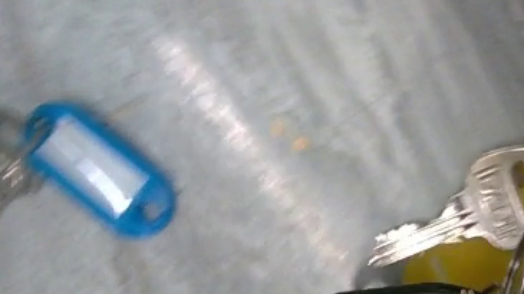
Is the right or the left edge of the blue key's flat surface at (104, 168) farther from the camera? The left edge
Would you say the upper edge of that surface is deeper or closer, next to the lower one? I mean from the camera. Closer
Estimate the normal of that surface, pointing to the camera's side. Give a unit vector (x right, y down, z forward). [-0.40, 0.09, -0.91]
